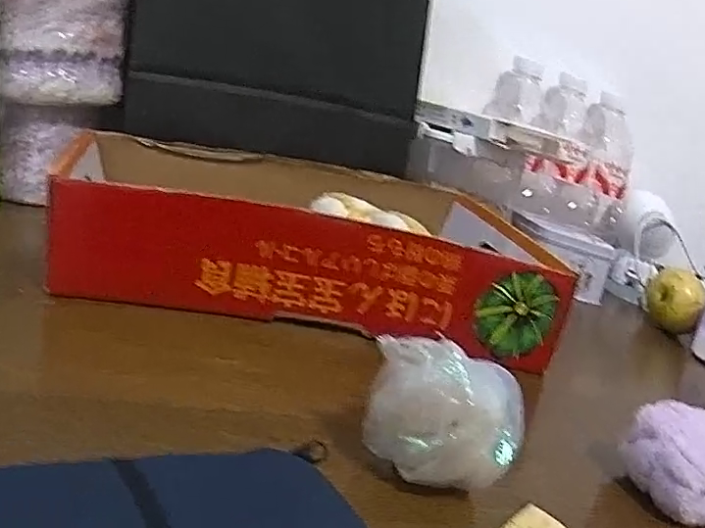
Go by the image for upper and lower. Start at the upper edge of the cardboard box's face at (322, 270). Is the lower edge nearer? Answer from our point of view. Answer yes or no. No.
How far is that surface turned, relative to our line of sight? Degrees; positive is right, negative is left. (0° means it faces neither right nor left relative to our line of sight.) 11
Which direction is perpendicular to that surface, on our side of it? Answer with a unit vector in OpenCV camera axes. [0.21, 0.33, -0.92]
